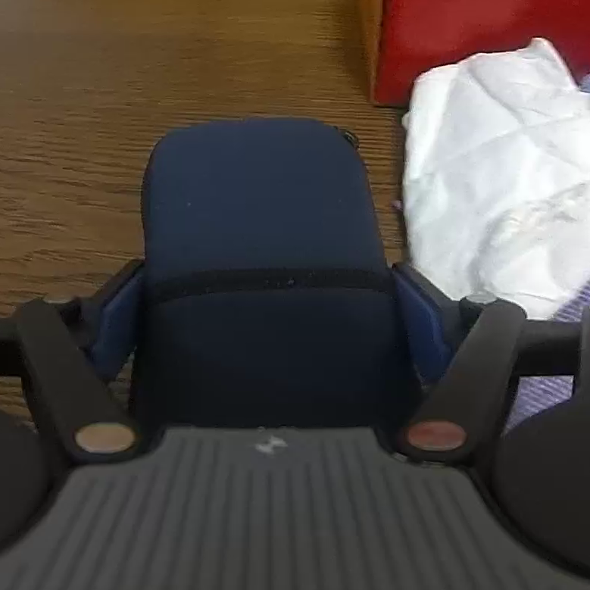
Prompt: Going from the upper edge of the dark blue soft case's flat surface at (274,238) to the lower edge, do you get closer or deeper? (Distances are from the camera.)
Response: closer

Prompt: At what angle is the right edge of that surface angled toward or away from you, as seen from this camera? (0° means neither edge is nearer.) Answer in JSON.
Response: {"direction": "toward", "degrees": 1}

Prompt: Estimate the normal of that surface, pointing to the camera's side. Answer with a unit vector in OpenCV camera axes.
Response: x=0.01, y=-0.51, z=-0.86

